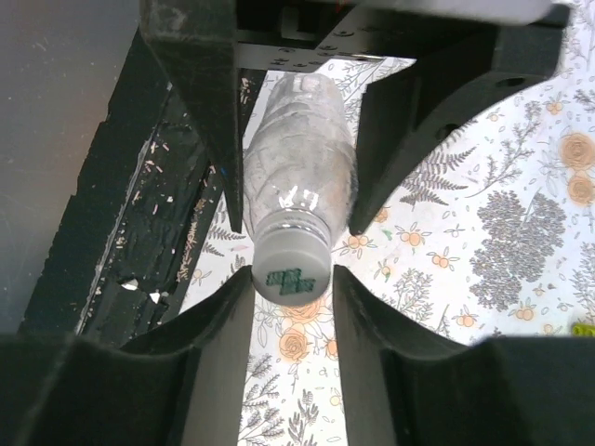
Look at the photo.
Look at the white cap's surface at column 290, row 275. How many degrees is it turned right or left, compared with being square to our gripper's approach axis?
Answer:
1° left
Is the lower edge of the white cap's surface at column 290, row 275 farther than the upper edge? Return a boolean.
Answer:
true
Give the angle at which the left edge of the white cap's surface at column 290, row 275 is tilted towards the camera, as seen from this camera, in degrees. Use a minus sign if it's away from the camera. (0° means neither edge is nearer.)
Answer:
-2
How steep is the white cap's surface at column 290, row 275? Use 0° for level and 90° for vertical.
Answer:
39°
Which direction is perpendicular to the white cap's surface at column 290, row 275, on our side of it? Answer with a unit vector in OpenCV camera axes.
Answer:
(-0.01, 0.53, -0.85)
